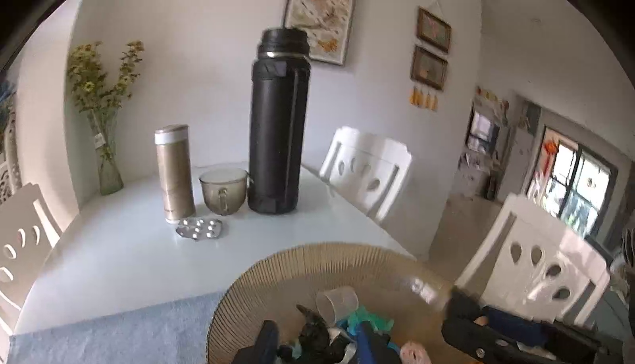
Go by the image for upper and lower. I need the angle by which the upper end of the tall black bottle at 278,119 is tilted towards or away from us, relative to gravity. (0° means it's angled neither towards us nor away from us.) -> Away by 2°
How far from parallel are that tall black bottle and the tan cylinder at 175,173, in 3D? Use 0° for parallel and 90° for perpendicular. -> 2°
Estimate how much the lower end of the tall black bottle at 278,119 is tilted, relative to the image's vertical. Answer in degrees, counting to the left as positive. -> 4
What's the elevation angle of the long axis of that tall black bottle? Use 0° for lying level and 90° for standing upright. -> 88°
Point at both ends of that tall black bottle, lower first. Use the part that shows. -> 275,213 and 286,28
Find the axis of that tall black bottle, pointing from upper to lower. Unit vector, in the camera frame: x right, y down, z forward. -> [-0.09, 0.95, 0.28]
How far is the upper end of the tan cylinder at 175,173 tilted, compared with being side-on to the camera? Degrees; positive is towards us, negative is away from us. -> 15
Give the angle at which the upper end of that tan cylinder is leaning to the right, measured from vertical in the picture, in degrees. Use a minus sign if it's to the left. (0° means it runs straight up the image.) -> -7
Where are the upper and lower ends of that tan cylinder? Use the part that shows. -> 170,125 and 183,221
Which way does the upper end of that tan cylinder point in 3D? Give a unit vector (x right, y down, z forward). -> [0.09, -0.94, -0.32]
